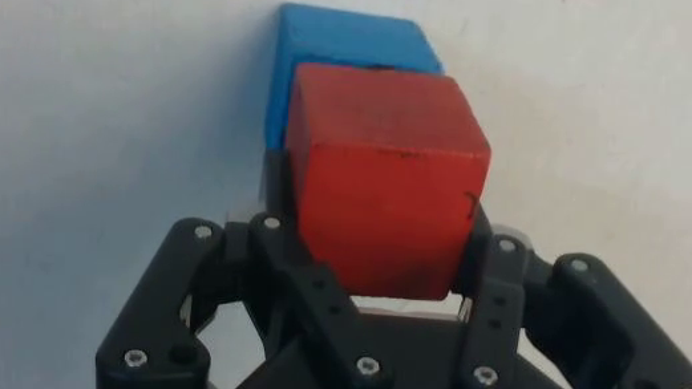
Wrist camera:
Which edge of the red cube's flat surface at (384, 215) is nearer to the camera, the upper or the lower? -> The upper edge.
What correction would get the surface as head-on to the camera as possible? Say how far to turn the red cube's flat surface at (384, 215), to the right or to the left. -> Turn it to the left by 7 degrees.
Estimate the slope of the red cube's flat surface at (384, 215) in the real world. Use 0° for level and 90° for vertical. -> 4 degrees.
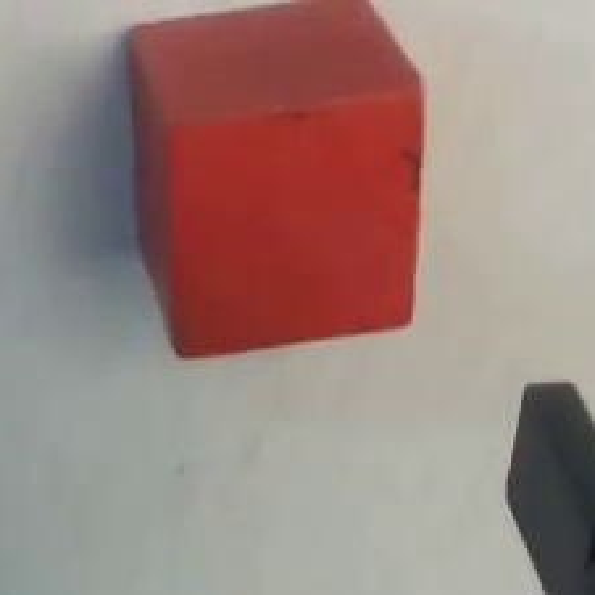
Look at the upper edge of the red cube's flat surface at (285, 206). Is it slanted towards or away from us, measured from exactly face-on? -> Towards us.
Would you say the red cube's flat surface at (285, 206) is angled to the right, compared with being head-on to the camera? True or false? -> True.
